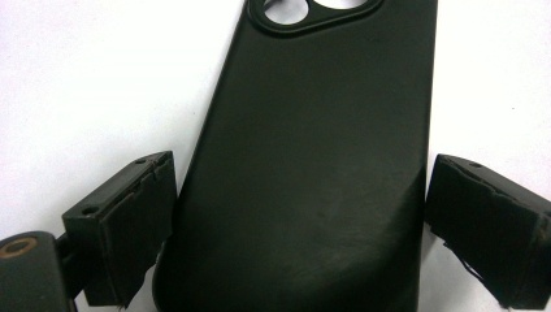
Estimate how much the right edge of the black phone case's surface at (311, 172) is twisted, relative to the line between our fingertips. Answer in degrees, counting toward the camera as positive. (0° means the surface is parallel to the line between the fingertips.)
3
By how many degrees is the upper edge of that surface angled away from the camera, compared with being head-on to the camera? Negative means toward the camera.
12
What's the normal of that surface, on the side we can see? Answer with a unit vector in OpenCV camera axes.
(-0.06, -0.26, -0.96)
